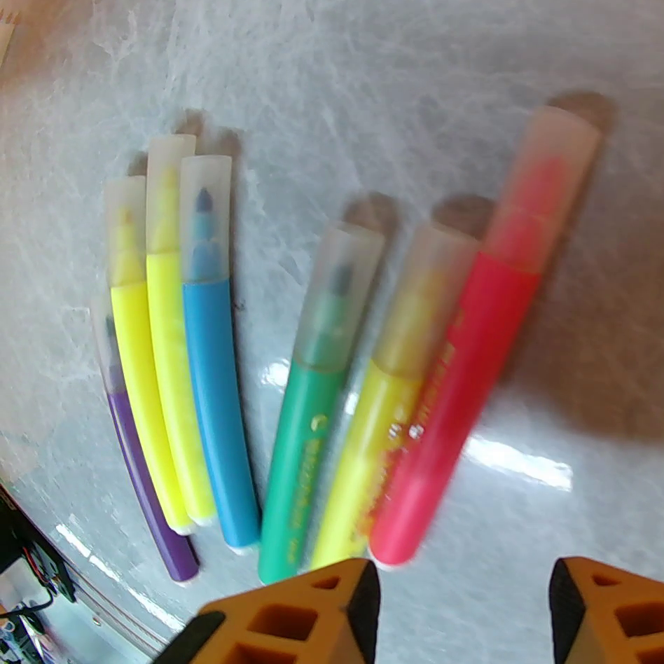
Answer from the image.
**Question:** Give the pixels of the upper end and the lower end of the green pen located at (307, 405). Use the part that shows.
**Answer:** (354, 225) and (275, 585)

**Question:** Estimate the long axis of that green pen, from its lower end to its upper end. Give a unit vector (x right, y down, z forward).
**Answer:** (0.24, -0.90, -0.35)

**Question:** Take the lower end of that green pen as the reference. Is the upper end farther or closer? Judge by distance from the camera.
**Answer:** closer

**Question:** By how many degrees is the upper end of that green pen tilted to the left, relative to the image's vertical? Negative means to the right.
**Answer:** -12

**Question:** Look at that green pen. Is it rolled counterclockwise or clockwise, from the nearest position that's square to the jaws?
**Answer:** CW

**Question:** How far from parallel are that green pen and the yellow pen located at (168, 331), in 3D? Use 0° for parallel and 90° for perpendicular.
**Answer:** 16°

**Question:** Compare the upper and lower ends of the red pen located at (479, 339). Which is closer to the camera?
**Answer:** upper

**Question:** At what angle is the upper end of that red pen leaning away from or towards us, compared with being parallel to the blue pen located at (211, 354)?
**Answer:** 1° away

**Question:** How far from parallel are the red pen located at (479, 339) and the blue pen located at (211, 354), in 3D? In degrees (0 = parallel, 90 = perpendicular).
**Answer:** 19°

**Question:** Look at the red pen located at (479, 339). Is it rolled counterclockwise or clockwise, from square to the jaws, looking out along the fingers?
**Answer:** CW

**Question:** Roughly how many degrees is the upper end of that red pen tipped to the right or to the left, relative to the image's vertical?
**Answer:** 23° right

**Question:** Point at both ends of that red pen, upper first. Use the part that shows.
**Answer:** (570, 112) and (382, 564)

